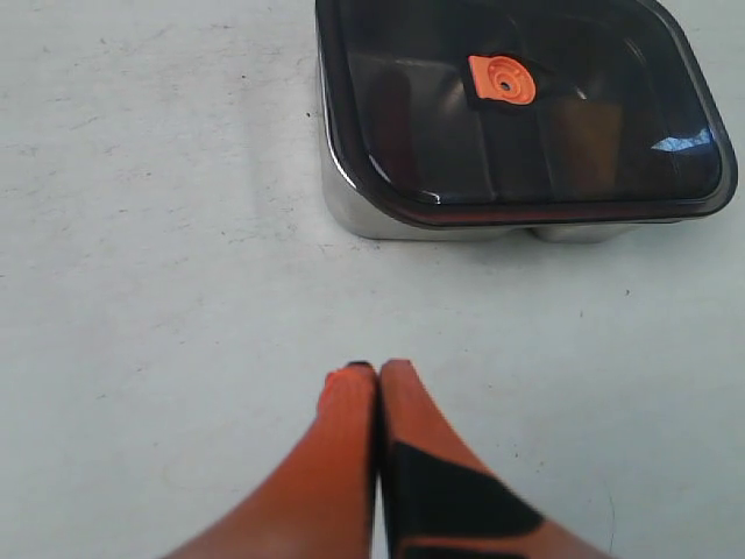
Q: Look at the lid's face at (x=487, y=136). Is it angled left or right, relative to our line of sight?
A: Right
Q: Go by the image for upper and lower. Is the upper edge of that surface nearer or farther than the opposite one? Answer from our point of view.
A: Farther
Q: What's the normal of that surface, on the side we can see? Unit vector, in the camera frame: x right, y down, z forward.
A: (0.30, -0.33, -0.89)
